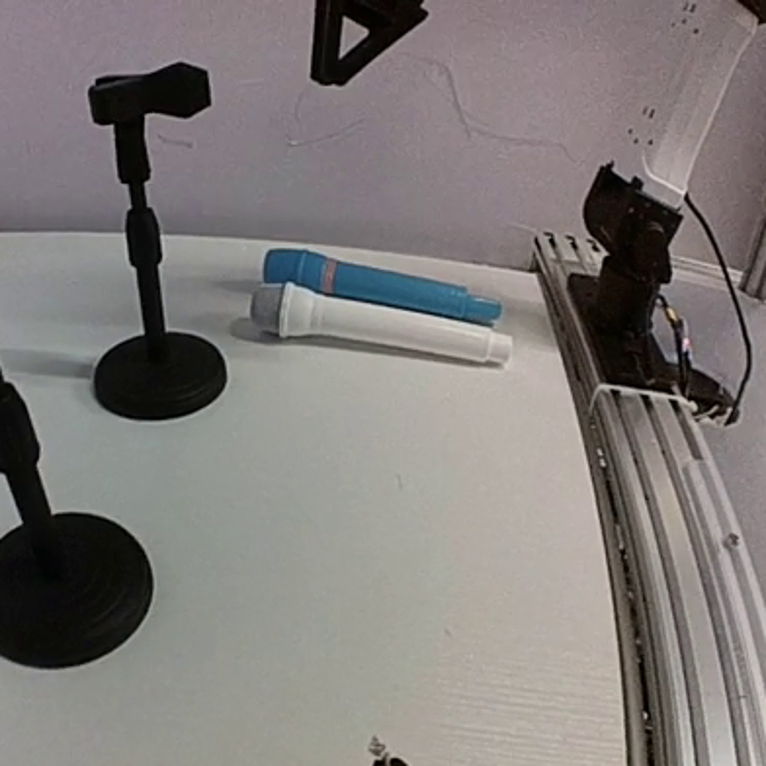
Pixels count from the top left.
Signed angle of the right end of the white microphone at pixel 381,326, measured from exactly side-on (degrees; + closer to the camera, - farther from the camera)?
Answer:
-4
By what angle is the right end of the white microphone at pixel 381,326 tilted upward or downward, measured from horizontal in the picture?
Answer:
down by 9°
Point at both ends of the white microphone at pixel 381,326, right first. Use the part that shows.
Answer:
512,350 and 250,307
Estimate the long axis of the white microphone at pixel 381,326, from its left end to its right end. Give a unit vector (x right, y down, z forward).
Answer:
x=0.98, y=0.16, z=0.09
